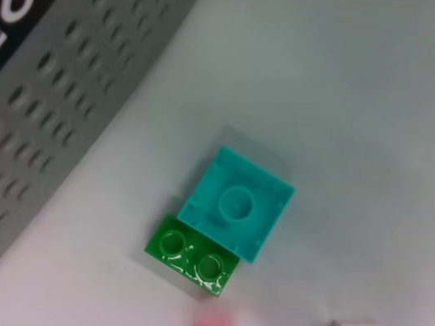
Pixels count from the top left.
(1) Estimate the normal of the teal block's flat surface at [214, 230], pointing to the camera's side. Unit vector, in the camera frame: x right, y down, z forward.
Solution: (0.12, -0.23, -0.97)
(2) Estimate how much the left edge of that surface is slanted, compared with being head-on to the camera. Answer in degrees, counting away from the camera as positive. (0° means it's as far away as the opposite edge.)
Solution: -7
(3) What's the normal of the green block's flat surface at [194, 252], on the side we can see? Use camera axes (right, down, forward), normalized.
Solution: (0.03, -0.19, -0.98)
